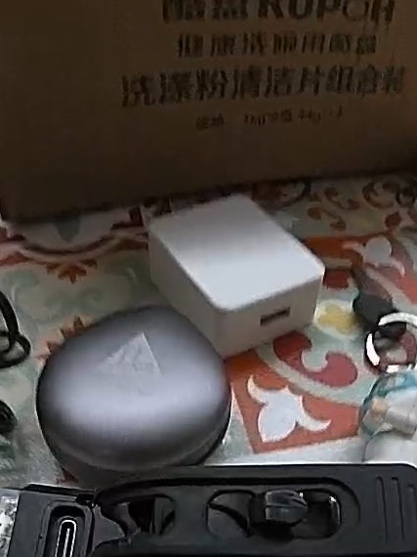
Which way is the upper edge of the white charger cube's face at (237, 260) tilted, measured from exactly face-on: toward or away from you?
Away
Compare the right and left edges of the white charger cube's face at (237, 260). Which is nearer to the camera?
Left
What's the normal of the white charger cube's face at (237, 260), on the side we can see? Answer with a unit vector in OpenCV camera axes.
x=0.07, y=-0.75, z=-0.65
